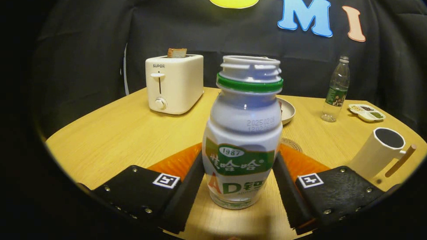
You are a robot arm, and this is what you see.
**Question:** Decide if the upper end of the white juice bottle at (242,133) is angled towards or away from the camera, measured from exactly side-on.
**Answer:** towards

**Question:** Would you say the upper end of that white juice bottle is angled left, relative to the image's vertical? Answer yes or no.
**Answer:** no

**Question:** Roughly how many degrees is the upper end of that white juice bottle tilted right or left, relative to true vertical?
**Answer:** 3 deg right

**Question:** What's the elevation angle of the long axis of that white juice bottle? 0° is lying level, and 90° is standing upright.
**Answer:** 78 deg

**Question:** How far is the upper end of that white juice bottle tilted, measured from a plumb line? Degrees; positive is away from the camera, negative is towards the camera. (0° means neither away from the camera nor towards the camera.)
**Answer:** 12

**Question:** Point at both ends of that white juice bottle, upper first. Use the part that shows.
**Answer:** (254,56) and (227,208)

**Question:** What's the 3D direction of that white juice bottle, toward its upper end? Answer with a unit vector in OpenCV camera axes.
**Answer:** x=0.09, y=-0.93, z=-0.37

